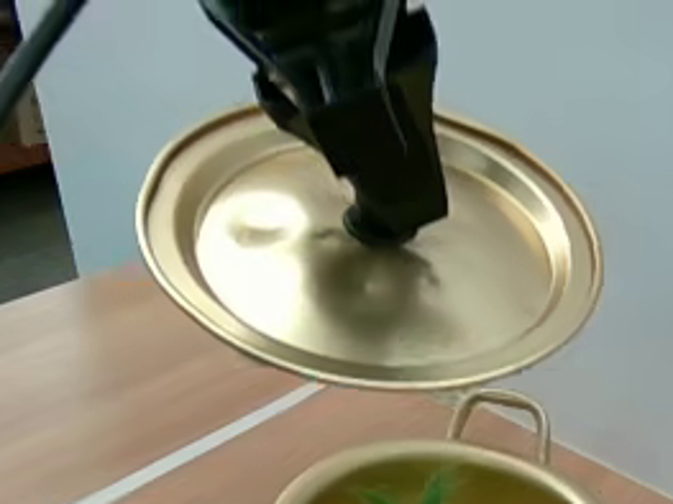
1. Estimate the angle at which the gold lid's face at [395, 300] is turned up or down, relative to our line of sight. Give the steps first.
Normal (right, down, forward): [0.10, -0.70, -0.71]
Result: up by 42°
